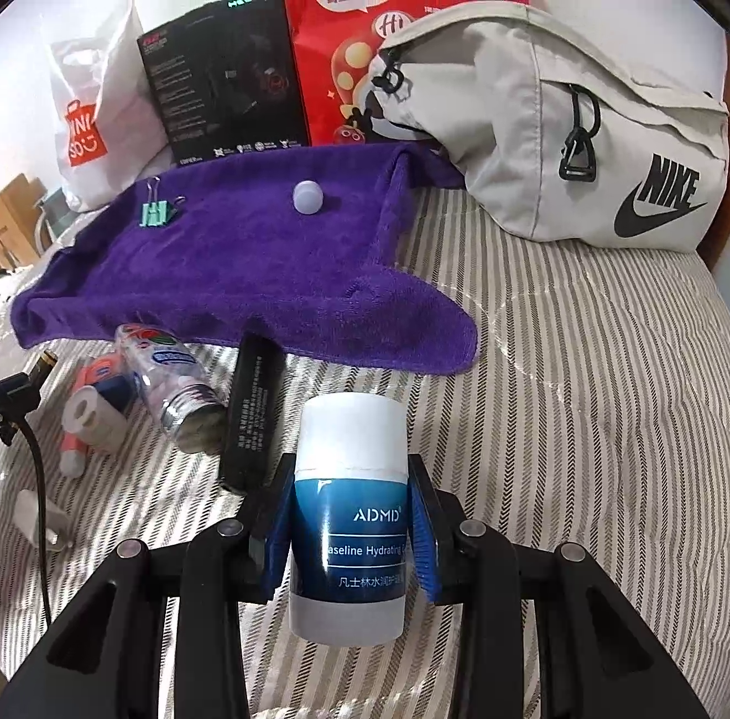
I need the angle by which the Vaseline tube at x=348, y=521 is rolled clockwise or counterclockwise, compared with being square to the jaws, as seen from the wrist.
Clockwise by 6 deg.

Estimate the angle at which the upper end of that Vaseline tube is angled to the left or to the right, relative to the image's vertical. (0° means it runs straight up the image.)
To the right by 5 deg.

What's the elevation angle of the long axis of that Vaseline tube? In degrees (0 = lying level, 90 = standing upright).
7 deg.

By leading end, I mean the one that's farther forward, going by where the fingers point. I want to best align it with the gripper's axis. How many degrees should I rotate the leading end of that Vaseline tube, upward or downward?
Turn it downward by 49 deg.

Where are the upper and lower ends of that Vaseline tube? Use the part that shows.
x=359, y=393 and x=337, y=646

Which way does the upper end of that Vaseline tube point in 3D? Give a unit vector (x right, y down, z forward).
(0.06, -0.88, 0.48)

